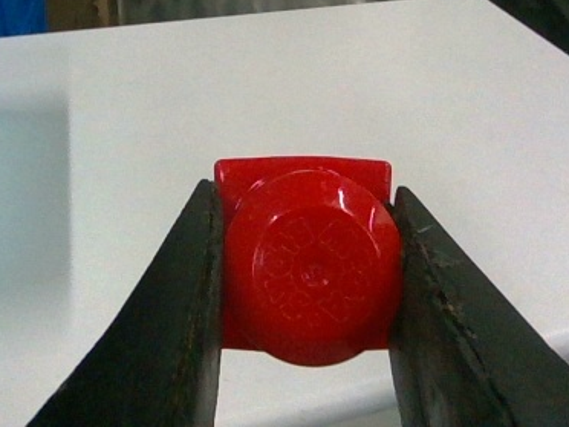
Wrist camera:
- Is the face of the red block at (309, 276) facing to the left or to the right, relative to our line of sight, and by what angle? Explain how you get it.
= Normal (right, down, forward): [0.08, 0.12, -0.99]
Result: Right by 7°
